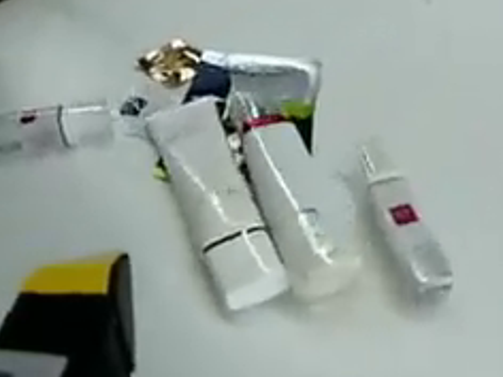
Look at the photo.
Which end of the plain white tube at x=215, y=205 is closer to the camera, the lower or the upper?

lower

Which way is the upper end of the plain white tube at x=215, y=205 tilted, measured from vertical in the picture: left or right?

left

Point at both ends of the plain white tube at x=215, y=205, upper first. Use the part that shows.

x=175, y=105 and x=261, y=301

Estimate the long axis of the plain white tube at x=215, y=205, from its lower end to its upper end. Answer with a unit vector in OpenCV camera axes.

x=-0.34, y=-0.64, z=0.68

